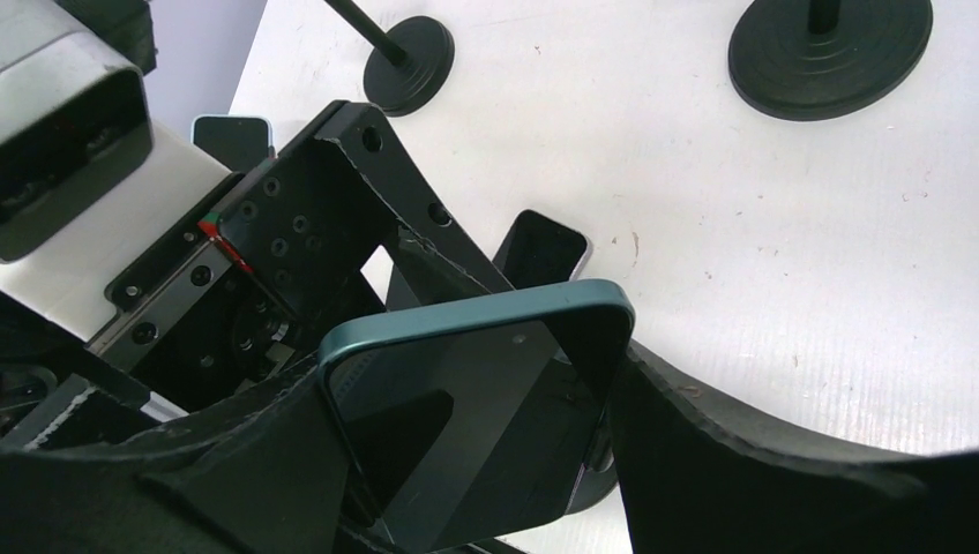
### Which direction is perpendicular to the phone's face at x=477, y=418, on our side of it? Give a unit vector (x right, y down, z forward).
x=0.21, y=0.56, z=-0.80

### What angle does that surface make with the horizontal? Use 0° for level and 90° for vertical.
65 degrees

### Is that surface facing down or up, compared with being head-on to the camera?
down

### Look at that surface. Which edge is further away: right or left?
the right edge

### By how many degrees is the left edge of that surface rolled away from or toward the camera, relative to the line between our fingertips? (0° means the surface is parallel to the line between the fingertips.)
toward the camera by 12 degrees

